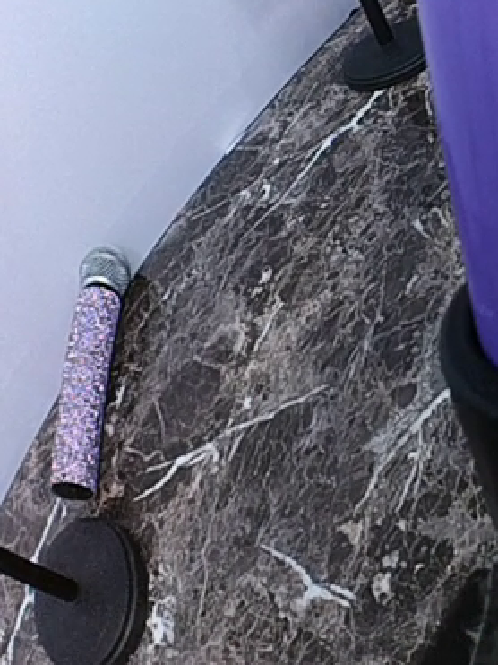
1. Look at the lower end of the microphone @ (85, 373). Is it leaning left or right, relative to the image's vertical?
left
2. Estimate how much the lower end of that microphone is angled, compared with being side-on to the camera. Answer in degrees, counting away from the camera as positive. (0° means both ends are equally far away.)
-34
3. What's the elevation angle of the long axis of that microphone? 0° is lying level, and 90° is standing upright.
1 degree
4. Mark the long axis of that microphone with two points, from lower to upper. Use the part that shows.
(72, 500) and (110, 248)
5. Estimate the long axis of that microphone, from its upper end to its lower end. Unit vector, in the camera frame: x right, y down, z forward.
x=0.00, y=0.78, z=-0.62
